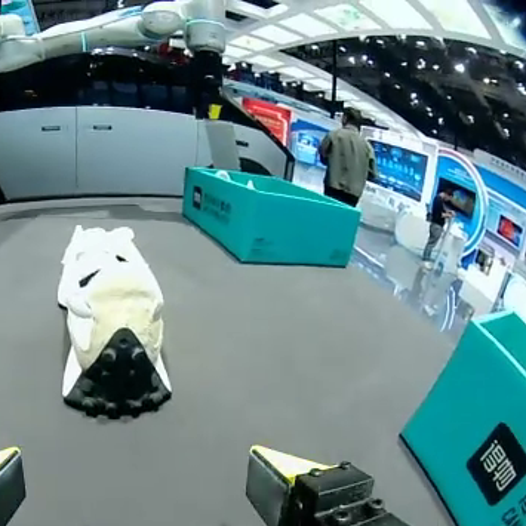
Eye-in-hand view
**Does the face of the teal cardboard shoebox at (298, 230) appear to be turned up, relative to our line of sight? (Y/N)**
N

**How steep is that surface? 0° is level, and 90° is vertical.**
88 degrees.

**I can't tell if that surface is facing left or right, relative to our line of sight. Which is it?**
Right.

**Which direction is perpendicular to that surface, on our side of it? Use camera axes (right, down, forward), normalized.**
x=0.49, y=0.42, z=-0.76

